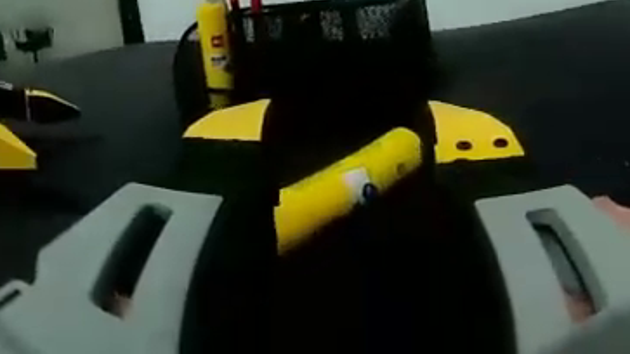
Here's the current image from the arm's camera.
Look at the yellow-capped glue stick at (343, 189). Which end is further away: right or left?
the right end
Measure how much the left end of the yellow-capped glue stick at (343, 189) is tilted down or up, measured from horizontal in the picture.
33 deg down
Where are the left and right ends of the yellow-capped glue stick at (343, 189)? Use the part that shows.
(265, 235) and (417, 136)
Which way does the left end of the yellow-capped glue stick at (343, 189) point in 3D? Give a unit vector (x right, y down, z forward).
[-0.75, 0.48, -0.46]
